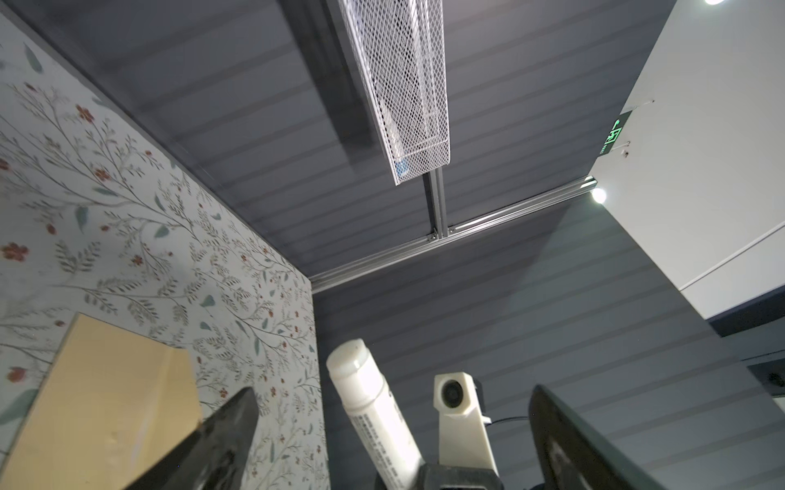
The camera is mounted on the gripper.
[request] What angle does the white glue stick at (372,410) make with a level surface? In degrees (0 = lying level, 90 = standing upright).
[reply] 5°.
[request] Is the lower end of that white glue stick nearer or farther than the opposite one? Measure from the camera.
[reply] Farther.
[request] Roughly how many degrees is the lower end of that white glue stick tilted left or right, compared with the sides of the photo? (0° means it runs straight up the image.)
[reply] Right by 27°.
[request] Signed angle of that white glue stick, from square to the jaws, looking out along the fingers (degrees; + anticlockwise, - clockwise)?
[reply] 25
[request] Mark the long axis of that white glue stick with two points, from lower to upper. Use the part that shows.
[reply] (412,486) and (339,346)
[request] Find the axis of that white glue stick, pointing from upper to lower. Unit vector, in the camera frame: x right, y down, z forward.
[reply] x=0.41, y=0.89, z=0.20
